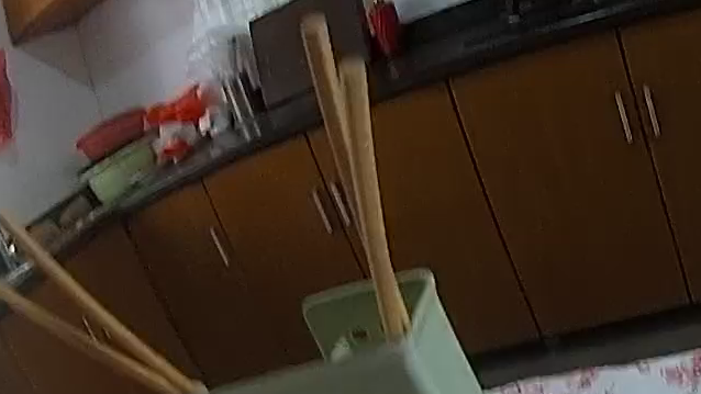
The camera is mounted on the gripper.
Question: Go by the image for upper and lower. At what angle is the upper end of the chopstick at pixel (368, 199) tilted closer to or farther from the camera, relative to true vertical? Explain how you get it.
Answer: Ends: upper (351, 56); lower (397, 339)
Axis, lower to upper (right, down, forward): [-0.16, -0.77, -0.61]
Up: [-0.39, -0.90, -0.21]
Result: 27 degrees closer

